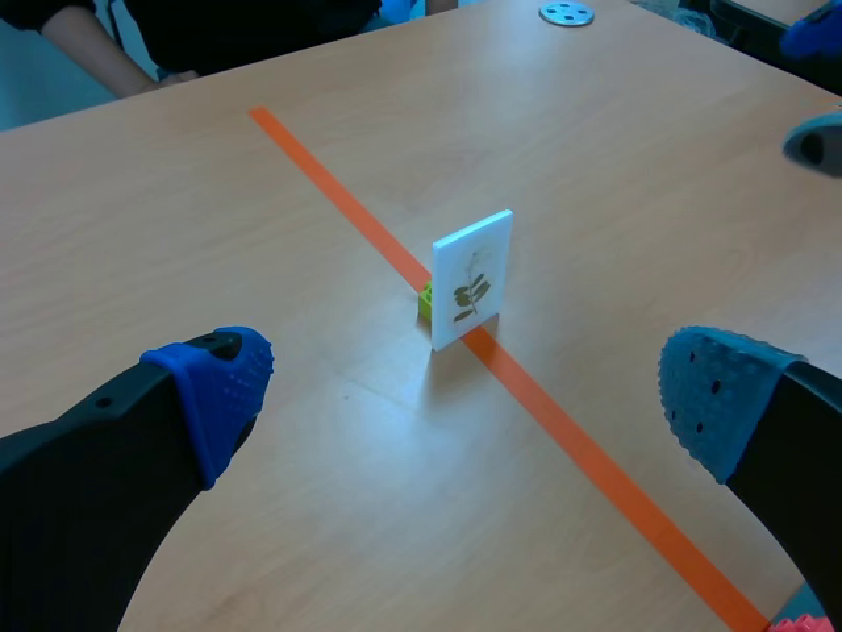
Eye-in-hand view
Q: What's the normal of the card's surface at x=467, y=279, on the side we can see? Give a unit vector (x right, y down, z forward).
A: x=0.58, y=0.58, z=-0.58
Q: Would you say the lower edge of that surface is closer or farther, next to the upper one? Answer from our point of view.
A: farther
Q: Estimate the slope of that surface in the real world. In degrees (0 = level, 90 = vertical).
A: 83 degrees
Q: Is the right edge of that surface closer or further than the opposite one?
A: further
